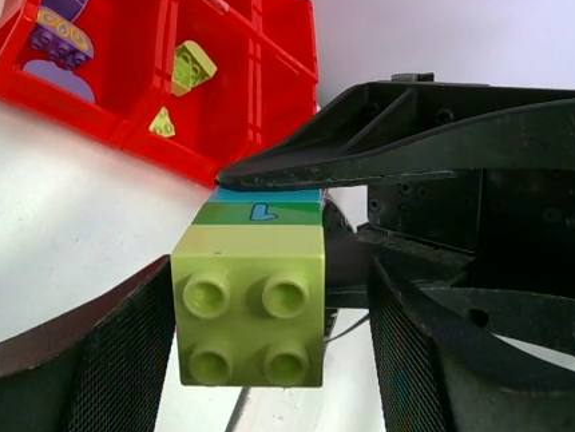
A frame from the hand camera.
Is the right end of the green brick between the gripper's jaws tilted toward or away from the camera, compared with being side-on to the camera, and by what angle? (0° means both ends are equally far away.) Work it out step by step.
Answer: Ends: right [321, 215]; left [194, 213]
Axis, left to right (right, down, forward): (1.00, 0.01, 0.00)
Result: toward the camera by 3°
